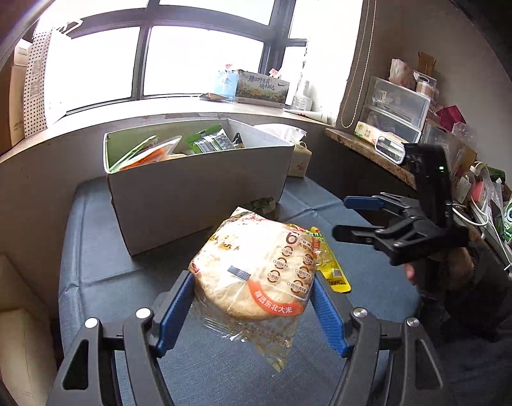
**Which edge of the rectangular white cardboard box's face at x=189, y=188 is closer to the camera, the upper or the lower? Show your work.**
Normal (right, down, forward): x=0.64, y=0.50, z=-0.58
Result: Upper

